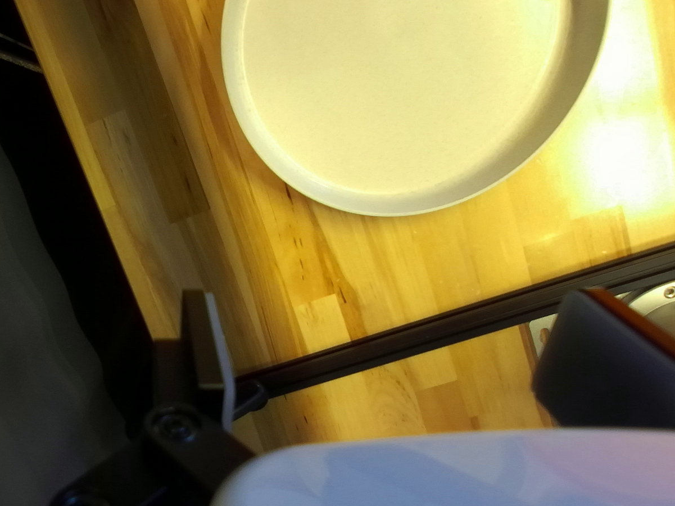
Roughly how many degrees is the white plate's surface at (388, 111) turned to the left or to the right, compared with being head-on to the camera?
right by 14 degrees
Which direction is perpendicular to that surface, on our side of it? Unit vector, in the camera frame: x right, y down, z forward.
x=0.18, y=0.17, z=-0.97
